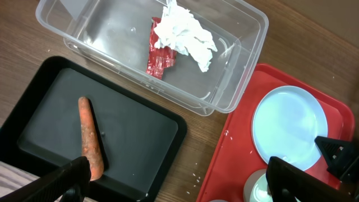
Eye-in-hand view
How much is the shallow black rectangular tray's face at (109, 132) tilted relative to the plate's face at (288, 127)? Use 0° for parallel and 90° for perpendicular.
1 degree
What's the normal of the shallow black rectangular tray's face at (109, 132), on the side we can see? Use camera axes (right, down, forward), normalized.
x=0.16, y=-0.08, z=-0.98
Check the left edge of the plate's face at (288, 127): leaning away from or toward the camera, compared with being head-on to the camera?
toward
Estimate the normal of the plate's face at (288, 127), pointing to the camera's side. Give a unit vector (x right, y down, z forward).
x=0.15, y=-0.08, z=-0.99
